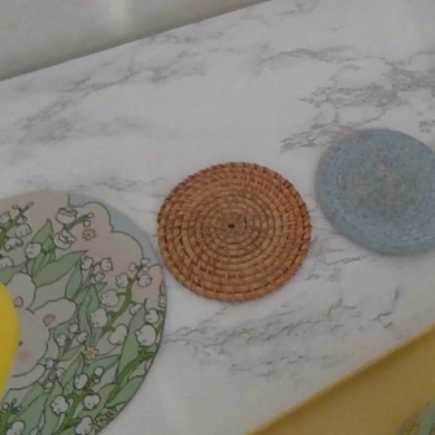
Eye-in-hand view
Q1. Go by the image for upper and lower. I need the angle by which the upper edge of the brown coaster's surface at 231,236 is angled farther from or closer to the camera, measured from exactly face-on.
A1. Farther from the camera by 26 deg

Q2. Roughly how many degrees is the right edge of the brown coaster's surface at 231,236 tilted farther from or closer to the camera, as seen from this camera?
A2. Closer to the camera by 2 deg

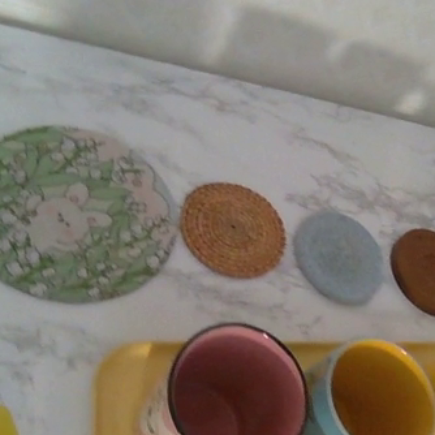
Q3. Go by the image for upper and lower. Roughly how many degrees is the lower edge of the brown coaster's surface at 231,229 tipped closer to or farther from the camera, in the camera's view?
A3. Closer to the camera by 34 deg

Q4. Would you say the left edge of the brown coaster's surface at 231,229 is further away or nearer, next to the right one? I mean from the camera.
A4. Nearer

